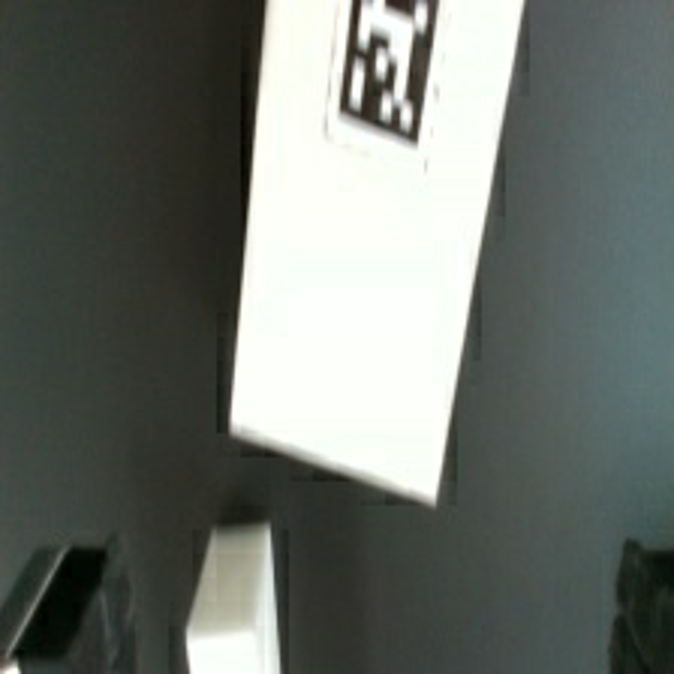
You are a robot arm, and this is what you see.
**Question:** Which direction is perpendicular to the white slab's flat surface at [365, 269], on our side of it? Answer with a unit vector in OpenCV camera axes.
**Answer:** (-0.01, 0.32, -0.95)

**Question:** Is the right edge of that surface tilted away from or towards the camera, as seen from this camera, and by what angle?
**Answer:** away by 3 degrees

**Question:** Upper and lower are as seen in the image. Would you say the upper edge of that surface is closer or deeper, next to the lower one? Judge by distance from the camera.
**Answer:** closer

